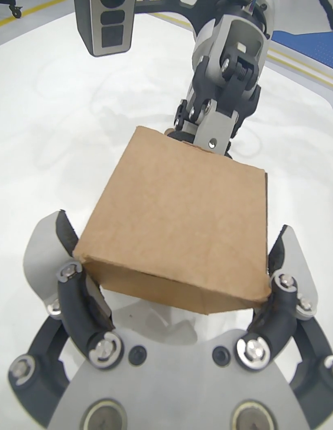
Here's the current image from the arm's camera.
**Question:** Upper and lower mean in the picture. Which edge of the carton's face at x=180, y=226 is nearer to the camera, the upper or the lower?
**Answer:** Lower.

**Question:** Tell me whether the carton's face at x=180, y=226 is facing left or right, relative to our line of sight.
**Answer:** Right.

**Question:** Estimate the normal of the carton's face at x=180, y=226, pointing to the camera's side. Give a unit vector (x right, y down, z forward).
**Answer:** x=0.16, y=-0.52, z=-0.84

